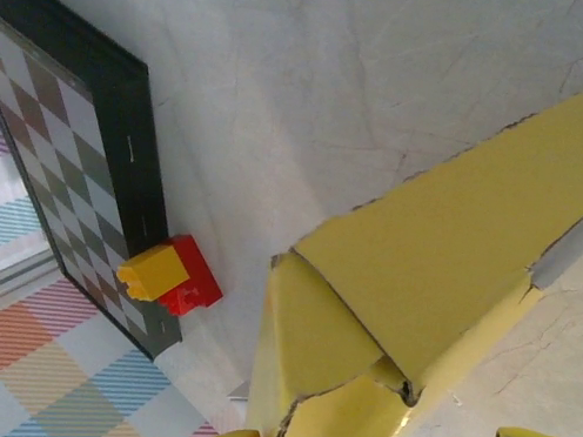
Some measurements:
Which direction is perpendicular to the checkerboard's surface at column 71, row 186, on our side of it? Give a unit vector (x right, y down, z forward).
x=-0.69, y=0.44, z=-0.57
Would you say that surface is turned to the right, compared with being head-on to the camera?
no
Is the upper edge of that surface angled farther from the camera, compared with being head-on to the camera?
no
